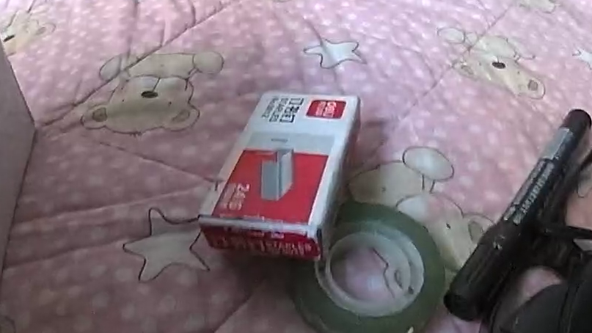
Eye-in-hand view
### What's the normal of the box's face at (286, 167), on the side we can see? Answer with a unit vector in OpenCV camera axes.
x=-0.11, y=-0.75, z=-0.66

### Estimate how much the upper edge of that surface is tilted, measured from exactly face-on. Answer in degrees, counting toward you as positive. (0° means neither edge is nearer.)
-49

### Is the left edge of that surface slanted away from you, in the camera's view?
Yep

